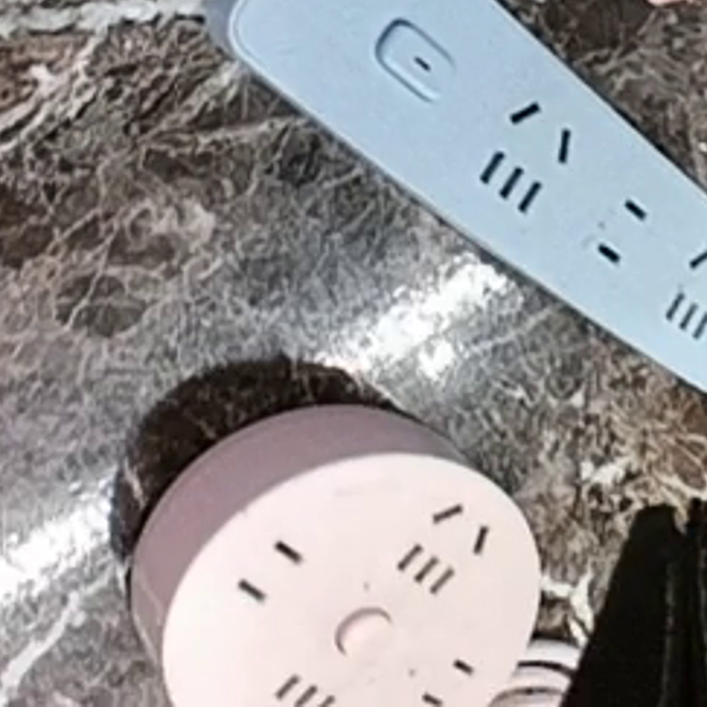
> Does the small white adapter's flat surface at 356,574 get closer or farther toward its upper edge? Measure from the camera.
closer
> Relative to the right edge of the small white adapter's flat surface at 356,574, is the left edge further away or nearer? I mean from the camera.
nearer
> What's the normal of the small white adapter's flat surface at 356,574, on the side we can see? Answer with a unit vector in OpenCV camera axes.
x=0.39, y=0.35, z=-0.85
